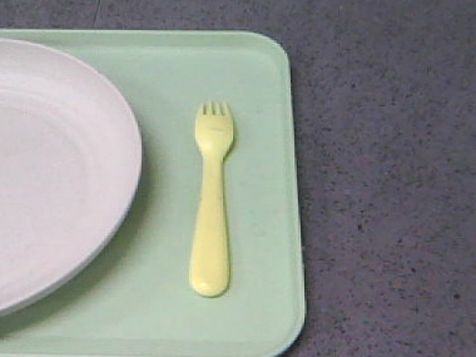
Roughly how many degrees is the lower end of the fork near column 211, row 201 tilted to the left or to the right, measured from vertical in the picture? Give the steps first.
Ends: lower column 207, row 296; upper column 215, row 102
Result: To the left by 2°
